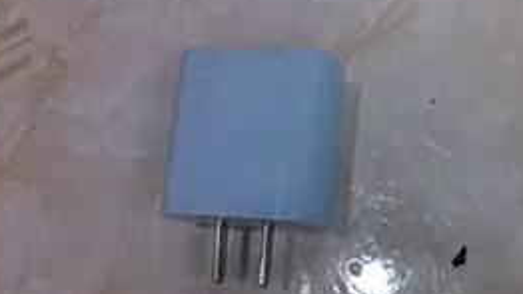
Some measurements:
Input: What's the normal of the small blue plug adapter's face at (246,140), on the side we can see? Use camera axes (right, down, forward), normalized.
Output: [-0.31, -0.20, -0.93]
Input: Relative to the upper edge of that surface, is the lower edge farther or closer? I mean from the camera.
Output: closer
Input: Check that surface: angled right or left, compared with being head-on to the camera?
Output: left
